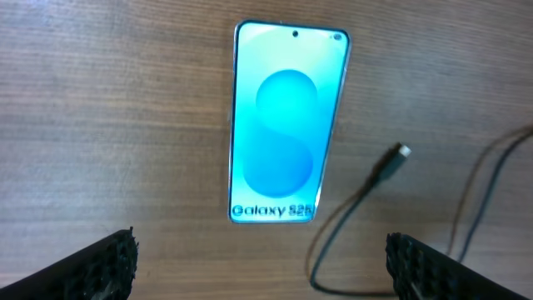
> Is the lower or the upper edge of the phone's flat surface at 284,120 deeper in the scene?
Lower
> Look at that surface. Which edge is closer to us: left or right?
Left
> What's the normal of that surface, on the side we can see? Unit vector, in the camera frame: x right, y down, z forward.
[0.12, 0.42, -0.90]
